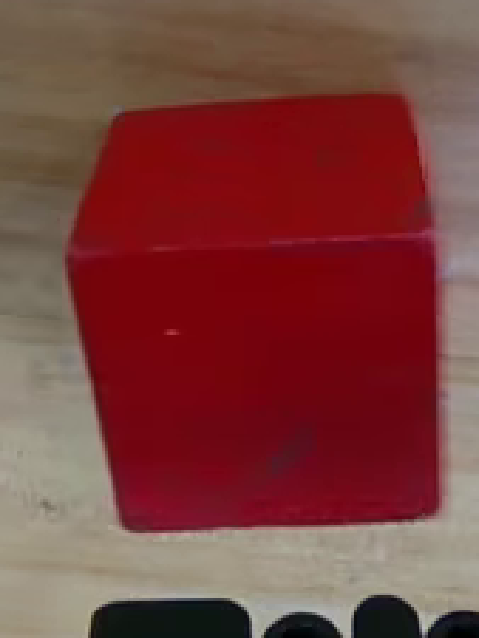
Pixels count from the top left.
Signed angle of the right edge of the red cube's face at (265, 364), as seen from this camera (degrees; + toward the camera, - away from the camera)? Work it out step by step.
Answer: Normal (right, down, forward): x=-0.03, y=0.50, z=-0.86
Result: 1
